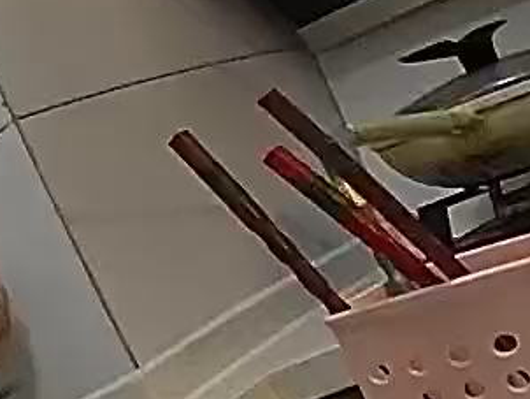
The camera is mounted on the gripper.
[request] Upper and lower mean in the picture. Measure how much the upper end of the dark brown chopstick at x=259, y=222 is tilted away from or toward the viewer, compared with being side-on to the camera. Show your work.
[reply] Ends: upper x=174, y=134; lower x=344, y=312
Axis, lower to upper (right, down, forward): x=-0.66, y=-0.74, z=0.11
Result: 6 degrees away
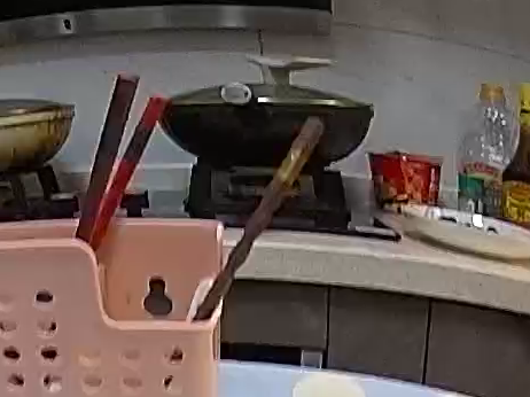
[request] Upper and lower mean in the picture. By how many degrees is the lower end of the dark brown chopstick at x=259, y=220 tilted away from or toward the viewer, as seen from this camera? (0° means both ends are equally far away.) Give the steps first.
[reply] Ends: lower x=197, y=324; upper x=319, y=119
Axis, upper to lower (right, down, forward): x=-0.50, y=0.86, z=-0.13
Result: 6 degrees toward
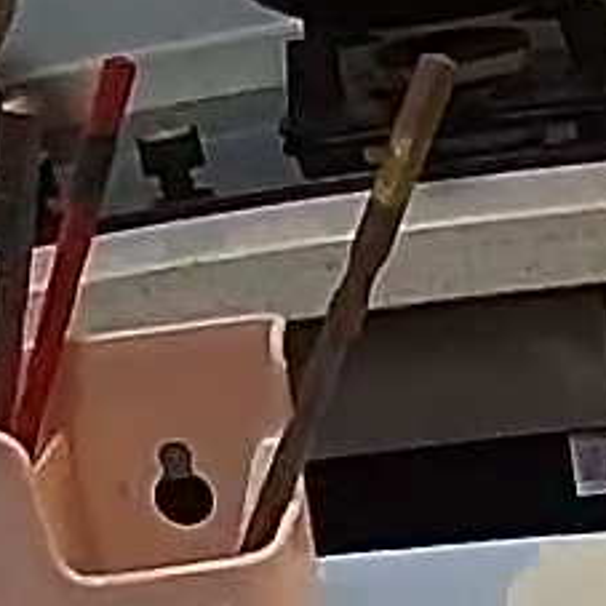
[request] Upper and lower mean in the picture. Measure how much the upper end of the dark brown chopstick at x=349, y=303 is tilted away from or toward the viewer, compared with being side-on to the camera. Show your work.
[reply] Ends: upper x=443, y=53; lower x=252, y=554
Axis, lower to upper (right, down, forward): x=0.36, y=-0.93, z=-0.07
Result: 4 degrees toward
